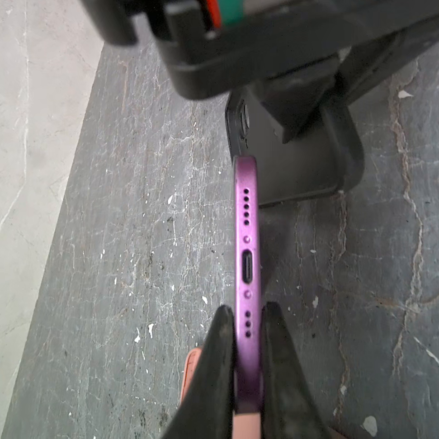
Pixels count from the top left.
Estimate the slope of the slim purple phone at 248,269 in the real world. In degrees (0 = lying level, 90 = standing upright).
6 degrees
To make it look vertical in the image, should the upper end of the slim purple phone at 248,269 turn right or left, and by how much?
0 degrees
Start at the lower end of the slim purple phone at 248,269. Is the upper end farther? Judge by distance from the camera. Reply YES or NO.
YES
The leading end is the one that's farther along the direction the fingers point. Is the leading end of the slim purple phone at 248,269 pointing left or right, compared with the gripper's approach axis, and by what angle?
0 degrees
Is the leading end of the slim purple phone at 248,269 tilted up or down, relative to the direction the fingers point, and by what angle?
35 degrees up
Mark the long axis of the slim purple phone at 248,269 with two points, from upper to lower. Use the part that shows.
247,156 and 249,412
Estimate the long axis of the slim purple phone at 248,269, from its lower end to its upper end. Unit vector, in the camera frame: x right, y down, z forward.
x=0.03, y=-0.96, z=0.29
